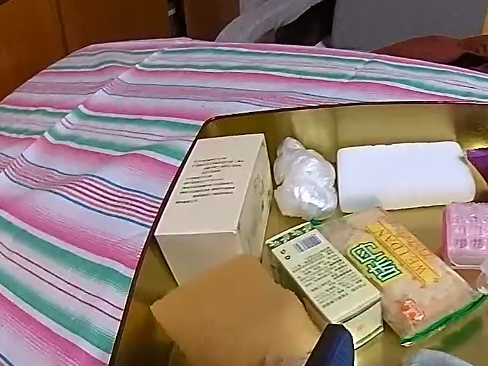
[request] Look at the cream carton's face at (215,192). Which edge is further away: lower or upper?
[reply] The upper edge
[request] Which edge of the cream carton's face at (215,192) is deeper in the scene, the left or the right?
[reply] The left edge
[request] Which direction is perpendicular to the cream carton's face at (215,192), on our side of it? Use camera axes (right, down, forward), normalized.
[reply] [-0.21, -0.79, -0.57]
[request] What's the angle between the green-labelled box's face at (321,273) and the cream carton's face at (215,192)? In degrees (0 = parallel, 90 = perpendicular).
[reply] 3 degrees
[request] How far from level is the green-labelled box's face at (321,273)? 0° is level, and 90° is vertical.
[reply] 4 degrees
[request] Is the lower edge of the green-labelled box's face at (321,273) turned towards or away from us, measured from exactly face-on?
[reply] Towards us
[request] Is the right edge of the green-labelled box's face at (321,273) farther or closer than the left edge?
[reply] Closer
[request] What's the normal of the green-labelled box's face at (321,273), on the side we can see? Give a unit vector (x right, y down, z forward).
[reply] [-0.19, -0.82, -0.53]
